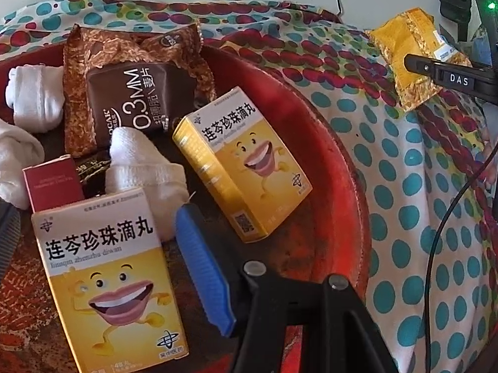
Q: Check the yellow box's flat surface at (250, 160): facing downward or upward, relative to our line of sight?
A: Upward.
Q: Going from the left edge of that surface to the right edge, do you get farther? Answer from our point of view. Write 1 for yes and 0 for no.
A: 1
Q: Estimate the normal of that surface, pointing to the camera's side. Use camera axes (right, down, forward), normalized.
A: [0.50, -0.28, -0.82]
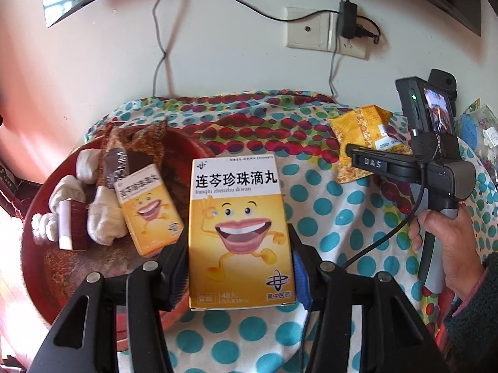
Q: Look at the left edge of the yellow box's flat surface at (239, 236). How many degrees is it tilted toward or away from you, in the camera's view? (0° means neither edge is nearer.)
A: 2 degrees away from me.
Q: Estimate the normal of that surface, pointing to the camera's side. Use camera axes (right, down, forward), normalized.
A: [0.00, -0.48, -0.88]
